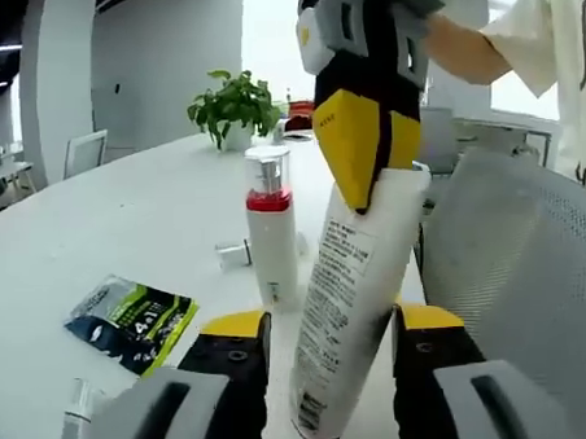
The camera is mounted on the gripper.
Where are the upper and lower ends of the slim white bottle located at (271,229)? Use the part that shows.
(264,146) and (282,311)
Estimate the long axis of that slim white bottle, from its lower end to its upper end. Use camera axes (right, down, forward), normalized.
(-0.07, -0.93, -0.37)
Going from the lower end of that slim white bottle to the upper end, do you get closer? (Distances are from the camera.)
yes
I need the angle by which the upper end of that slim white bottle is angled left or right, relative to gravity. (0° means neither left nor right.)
1 degree left
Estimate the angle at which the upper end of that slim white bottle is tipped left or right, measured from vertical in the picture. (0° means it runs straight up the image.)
6 degrees left
